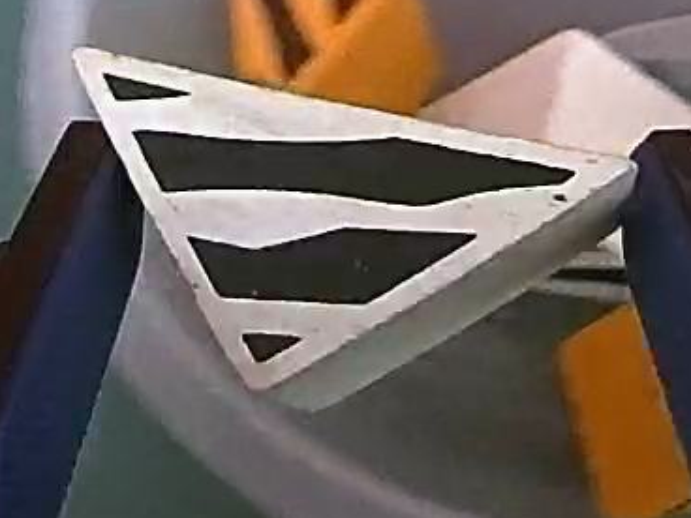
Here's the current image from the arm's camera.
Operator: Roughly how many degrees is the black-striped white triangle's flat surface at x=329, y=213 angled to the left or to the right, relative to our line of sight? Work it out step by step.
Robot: Normal (right, down, forward): x=-0.05, y=-0.34, z=-0.94
Result: 4° left
